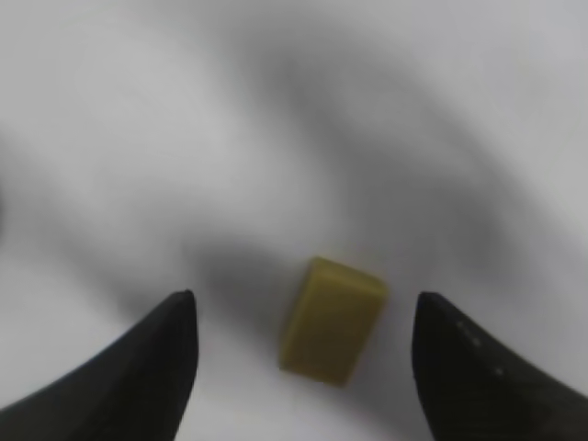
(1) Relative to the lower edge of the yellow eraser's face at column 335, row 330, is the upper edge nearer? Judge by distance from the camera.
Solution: Yes
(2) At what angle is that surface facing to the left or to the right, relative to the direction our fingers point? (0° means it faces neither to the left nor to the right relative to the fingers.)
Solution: Left by 1°
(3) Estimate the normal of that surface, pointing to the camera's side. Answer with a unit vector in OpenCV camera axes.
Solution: (-0.02, 0.28, -0.96)
